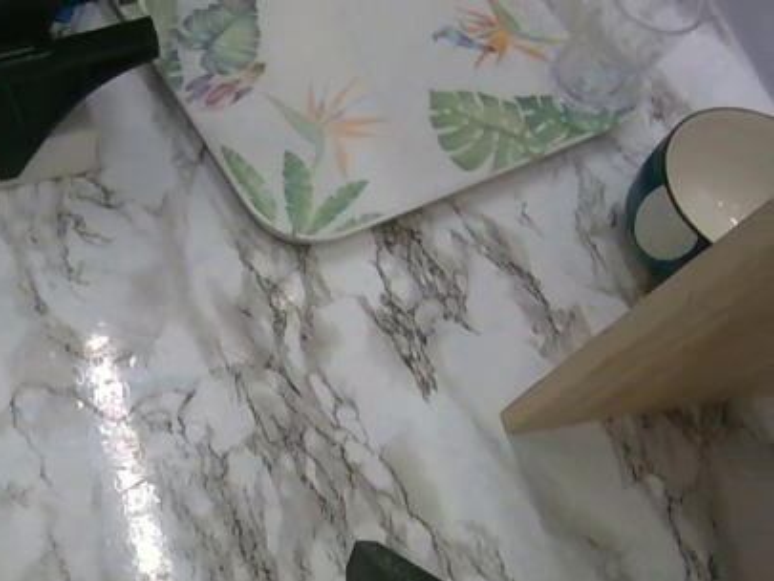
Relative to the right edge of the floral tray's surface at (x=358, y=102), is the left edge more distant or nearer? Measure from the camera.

Nearer.

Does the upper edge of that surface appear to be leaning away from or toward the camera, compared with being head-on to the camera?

Away from the camera.

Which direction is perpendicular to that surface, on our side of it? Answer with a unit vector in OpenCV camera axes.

[0.33, -0.50, -0.80]

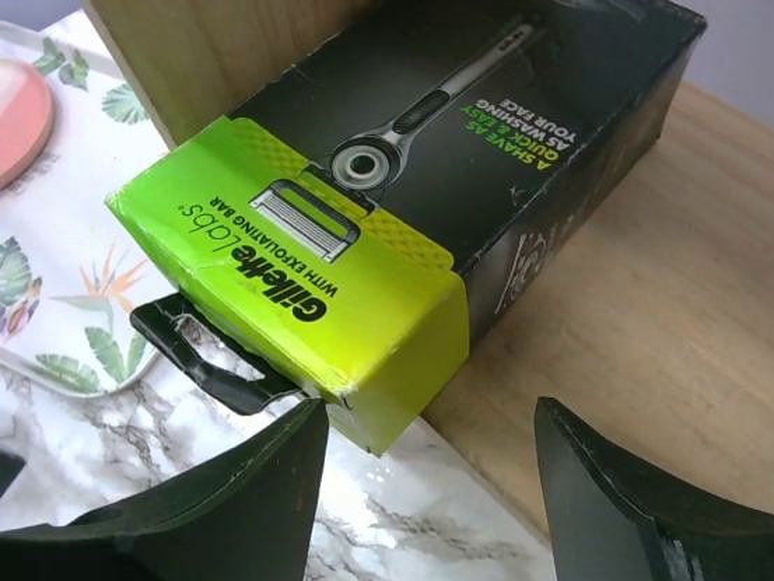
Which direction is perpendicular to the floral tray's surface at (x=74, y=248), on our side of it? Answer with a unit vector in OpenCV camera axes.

[-0.09, -0.52, -0.85]

